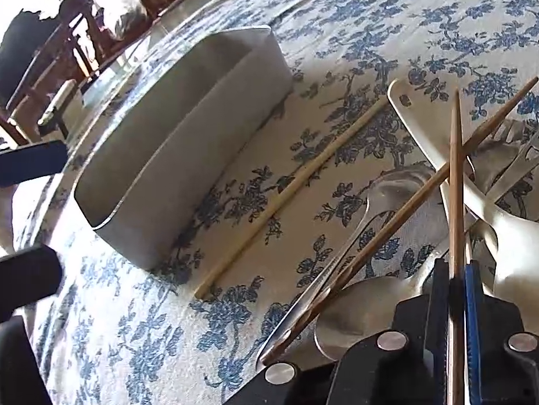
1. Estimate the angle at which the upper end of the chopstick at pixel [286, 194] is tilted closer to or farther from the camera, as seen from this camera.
6 deg farther
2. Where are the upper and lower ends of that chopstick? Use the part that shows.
[386, 98] and [195, 296]
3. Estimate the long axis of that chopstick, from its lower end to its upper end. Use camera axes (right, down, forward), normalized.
[0.71, -0.70, 0.05]
